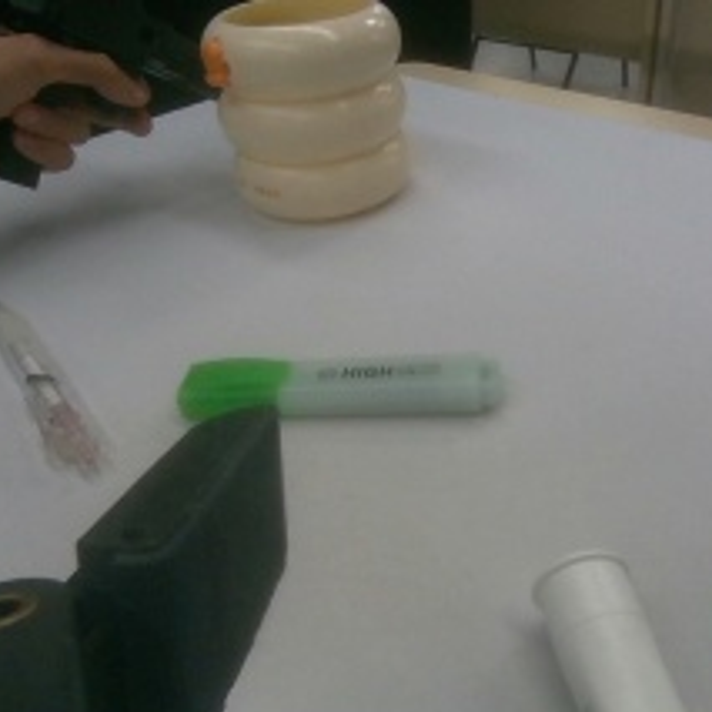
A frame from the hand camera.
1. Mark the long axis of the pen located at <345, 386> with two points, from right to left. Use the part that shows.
<503, 384> and <178, 387>
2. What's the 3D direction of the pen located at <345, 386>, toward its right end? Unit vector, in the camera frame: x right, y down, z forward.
x=0.98, y=-0.02, z=-0.22
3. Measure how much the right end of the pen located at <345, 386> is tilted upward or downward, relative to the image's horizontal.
Upward by 1 deg
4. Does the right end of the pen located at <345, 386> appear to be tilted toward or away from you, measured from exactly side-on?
Toward me
